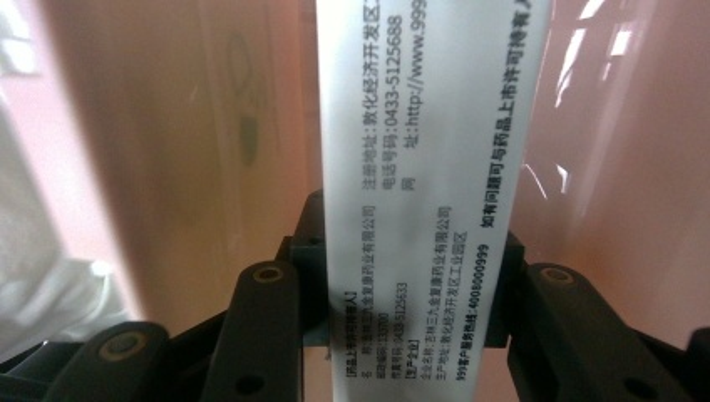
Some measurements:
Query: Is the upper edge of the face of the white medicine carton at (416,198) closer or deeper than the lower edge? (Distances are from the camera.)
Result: Closer
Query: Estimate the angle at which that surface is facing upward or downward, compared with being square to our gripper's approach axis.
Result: 7 degrees down
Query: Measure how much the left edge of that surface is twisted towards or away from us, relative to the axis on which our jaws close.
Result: 3 degrees away
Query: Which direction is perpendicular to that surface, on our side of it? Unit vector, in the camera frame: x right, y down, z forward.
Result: x=-0.05, y=0.43, z=-0.90
